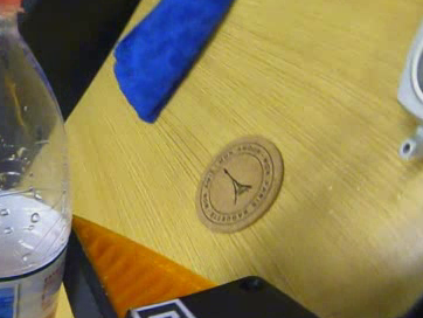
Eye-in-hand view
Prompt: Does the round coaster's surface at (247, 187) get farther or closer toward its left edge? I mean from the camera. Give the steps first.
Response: Normal (right, down, forward): x=-0.66, y=-0.26, z=-0.70
Result: farther

